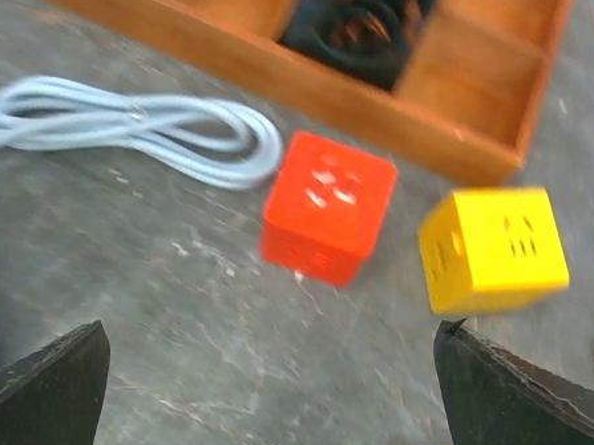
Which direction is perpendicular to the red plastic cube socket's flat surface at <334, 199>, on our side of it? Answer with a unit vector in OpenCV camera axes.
[0.10, -0.40, -0.91]
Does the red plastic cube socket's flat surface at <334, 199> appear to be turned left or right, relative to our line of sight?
right
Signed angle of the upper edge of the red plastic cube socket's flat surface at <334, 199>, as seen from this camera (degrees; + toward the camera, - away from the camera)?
-26
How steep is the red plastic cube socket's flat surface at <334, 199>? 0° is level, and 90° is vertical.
4 deg
